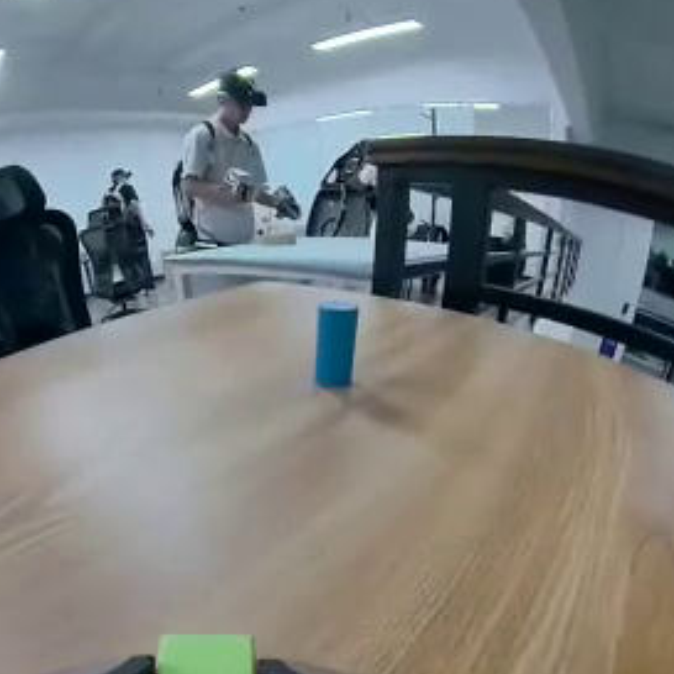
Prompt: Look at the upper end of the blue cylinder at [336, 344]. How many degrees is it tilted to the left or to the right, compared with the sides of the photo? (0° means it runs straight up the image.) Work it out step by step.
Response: Ends: upper [338, 299]; lower [333, 387]
Result: to the right by 4°

